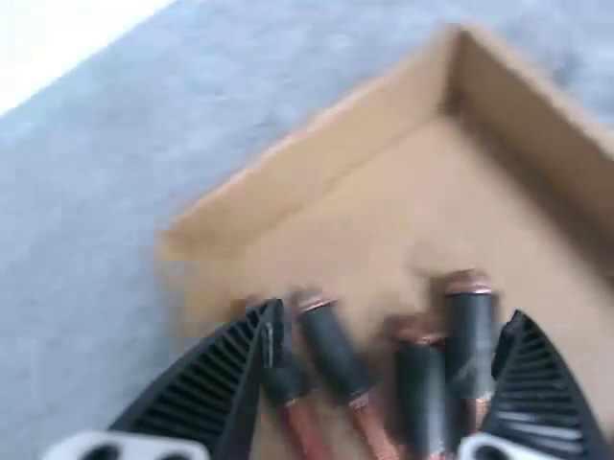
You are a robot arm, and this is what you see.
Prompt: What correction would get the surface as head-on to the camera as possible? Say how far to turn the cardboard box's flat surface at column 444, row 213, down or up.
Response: turn it 21 degrees down

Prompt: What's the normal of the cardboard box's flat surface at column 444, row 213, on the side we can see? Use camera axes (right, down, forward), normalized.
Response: (-0.34, -0.32, -0.88)

